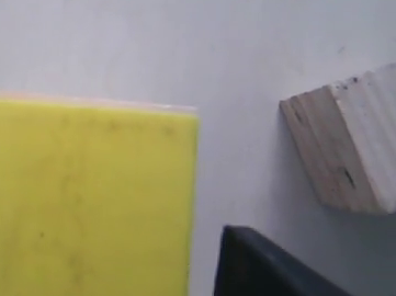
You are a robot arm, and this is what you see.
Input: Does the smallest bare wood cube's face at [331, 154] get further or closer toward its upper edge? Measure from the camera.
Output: closer
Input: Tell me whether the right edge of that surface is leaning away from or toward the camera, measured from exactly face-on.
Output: toward
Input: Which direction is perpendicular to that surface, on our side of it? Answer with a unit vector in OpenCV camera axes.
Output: (-0.92, 0.32, -0.23)
